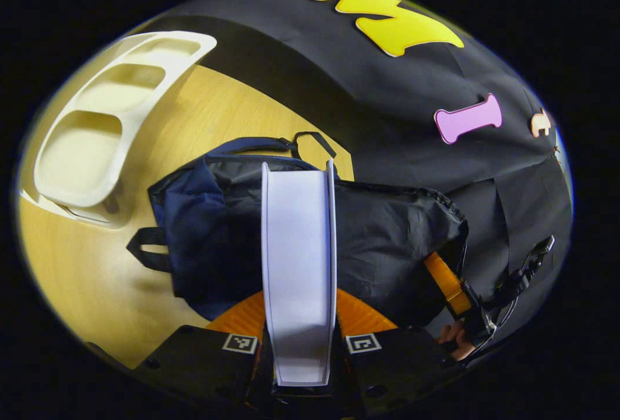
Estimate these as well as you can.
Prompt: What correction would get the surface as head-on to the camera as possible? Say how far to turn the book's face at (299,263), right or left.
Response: Turn it 1° left

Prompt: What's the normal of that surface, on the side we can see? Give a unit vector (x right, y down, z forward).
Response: x=0.07, y=-0.18, z=-0.98

